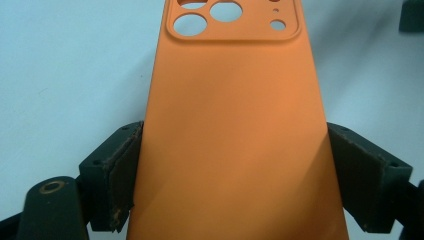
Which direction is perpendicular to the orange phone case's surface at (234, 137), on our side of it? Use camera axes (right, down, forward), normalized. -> [0.00, -0.39, -0.92]
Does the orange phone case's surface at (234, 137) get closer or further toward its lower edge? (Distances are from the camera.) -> closer
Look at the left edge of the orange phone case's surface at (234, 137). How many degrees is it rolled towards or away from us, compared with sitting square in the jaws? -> 0 deg
